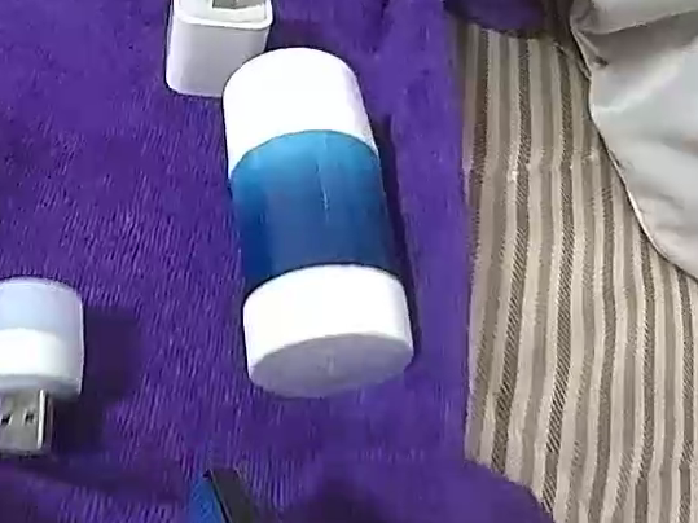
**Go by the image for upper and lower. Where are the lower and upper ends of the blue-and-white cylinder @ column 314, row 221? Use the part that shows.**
column 336, row 396 and column 283, row 48

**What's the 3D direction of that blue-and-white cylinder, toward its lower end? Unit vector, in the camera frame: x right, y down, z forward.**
x=0.14, y=0.88, z=-0.46

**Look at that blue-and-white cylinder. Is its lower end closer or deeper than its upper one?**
Closer

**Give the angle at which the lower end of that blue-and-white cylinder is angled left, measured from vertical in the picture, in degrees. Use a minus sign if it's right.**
-9

